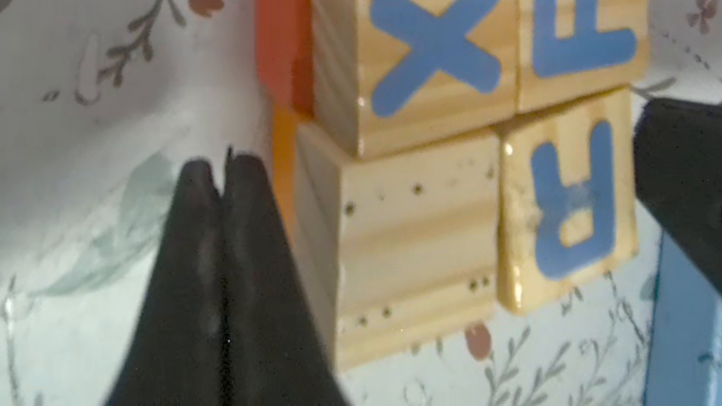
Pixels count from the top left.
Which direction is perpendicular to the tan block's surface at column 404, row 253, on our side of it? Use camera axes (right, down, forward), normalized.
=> [0.52, 0.45, -0.72]
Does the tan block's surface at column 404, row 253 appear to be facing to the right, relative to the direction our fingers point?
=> Yes.
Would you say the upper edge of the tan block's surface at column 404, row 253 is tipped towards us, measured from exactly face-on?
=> Yes.
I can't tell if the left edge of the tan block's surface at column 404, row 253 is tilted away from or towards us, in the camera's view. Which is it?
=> Towards.
